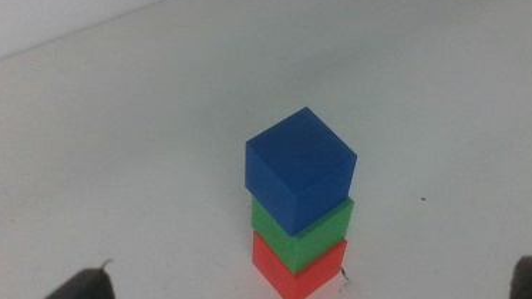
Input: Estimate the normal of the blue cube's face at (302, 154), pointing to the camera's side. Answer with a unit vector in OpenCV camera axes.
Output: x=-0.01, y=-0.57, z=-0.82
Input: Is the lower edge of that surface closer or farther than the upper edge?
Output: Closer
